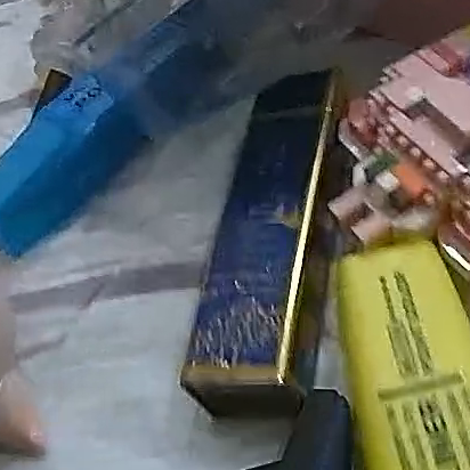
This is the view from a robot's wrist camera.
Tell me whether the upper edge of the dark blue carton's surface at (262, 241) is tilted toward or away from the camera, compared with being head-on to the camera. away from the camera
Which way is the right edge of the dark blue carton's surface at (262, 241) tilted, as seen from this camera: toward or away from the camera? toward the camera
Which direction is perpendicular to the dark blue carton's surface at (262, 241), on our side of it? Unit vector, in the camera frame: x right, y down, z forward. [-0.34, -0.60, -0.73]
